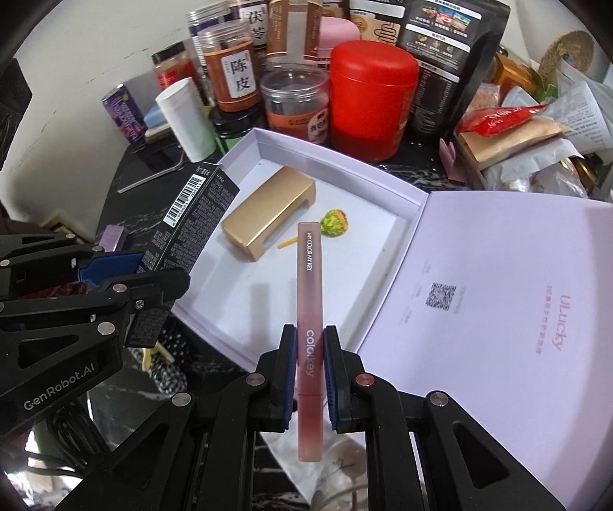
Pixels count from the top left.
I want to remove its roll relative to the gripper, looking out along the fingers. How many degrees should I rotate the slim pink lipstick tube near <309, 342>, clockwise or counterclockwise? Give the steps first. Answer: Ends: upper <309, 222>; lower <310, 460>
Axis, lower to upper (right, down, forward): (0.00, -0.95, 0.32)
Fingers: (0.01, -0.21, 0.98)
Result: turn it 1 degree clockwise
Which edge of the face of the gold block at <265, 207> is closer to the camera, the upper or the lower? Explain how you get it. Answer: Normal (right, down, forward): (-0.05, -0.38, -0.92)
Result: lower
